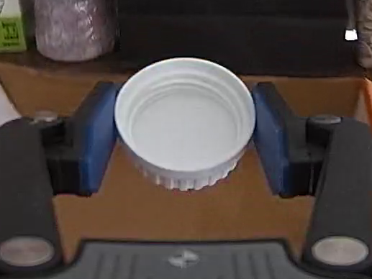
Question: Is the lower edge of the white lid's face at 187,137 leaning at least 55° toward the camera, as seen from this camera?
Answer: no

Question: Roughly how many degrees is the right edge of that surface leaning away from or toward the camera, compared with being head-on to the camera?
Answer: 0°

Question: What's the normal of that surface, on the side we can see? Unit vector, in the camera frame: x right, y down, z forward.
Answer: x=-0.01, y=-0.51, z=-0.86

